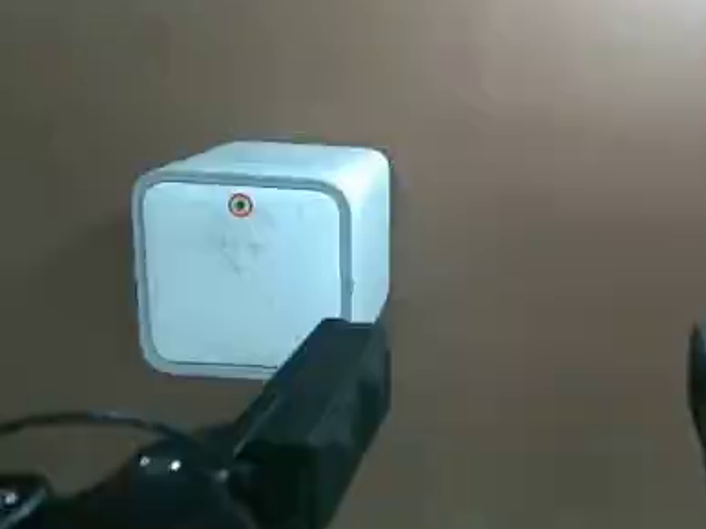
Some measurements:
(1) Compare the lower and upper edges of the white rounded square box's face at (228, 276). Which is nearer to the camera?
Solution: upper
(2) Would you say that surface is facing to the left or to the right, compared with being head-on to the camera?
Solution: left
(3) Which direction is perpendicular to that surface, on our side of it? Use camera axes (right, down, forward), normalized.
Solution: (-0.30, 0.37, -0.88)
